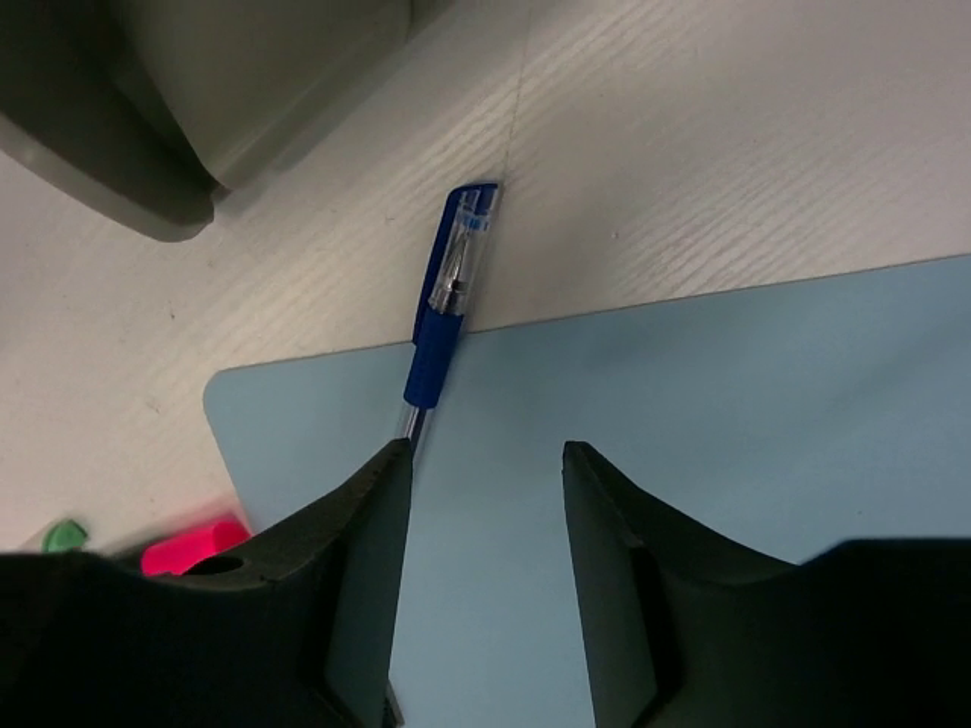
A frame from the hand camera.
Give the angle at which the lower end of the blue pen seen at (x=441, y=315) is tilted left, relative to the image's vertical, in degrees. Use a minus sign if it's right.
14

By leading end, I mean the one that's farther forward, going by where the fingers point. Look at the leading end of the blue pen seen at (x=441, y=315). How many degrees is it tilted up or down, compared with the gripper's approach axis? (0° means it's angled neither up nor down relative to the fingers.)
up by 60 deg

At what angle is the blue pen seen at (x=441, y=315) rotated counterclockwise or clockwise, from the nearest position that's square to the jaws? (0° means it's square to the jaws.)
clockwise by 18 deg

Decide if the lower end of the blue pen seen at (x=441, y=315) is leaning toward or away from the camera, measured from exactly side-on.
away from the camera

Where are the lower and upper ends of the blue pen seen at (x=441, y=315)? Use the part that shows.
(x=408, y=450) and (x=476, y=178)

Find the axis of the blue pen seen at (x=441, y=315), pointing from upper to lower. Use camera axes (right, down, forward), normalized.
[-0.26, 0.92, 0.29]

